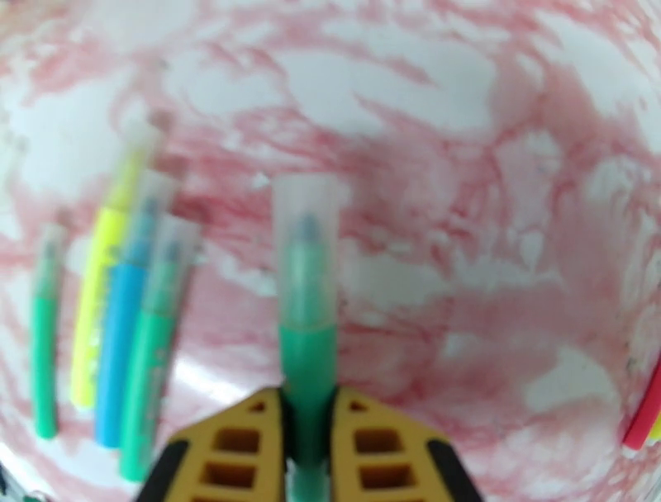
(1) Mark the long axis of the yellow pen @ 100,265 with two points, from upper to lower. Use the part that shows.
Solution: 147,125 and 80,407
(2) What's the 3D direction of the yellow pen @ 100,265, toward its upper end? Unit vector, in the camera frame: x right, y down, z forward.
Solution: x=0.31, y=-0.95, z=0.02
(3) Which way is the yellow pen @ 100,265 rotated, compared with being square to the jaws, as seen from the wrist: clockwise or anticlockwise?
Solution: Clockwise.
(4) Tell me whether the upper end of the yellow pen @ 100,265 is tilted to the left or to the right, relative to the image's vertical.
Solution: Right.
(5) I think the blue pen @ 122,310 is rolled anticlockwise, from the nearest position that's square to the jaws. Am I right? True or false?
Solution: False.
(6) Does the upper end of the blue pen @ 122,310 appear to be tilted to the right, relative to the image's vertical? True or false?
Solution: True.
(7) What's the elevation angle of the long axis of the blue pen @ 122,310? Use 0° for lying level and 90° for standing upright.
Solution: 3 degrees.
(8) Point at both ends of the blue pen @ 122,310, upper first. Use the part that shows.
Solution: 160,173 and 107,447
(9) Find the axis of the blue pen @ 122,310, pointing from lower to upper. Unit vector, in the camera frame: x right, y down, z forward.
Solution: x=0.30, y=-0.95, z=0.02
